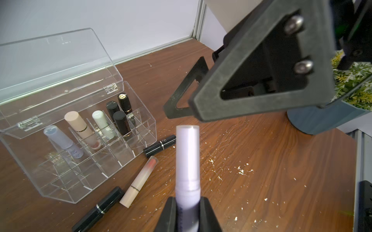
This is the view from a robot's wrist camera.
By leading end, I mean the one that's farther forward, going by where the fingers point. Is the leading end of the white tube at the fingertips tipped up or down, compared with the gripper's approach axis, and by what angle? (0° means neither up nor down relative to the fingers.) Up by 54 deg.
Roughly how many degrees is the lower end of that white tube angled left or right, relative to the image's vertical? 0 deg.
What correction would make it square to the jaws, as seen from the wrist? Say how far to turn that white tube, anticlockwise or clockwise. 0 deg.
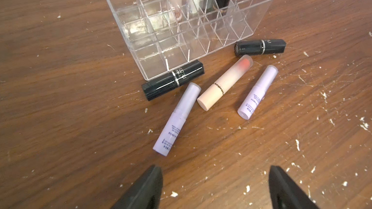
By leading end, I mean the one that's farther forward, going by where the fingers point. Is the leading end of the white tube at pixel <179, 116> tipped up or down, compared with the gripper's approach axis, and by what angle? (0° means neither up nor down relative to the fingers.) Up by 32 deg.
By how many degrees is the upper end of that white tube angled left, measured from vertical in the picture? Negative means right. -29
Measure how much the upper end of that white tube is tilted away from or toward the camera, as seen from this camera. Away by 12 deg.
